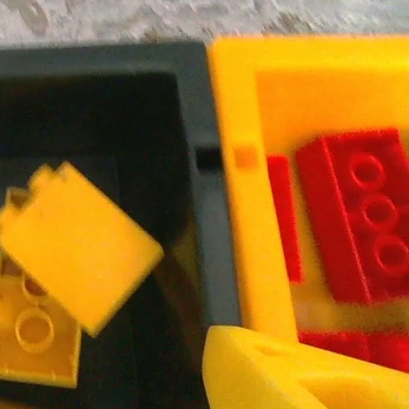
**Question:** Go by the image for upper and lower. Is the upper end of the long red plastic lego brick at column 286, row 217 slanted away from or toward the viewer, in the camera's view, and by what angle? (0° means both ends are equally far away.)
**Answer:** 3° away

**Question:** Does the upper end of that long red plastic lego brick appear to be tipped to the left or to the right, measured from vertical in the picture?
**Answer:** left

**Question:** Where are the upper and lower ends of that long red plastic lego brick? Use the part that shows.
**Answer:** column 275, row 155 and column 297, row 282

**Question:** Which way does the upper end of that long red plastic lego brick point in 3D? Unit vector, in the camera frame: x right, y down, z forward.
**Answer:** [-0.13, -0.99, 0.10]

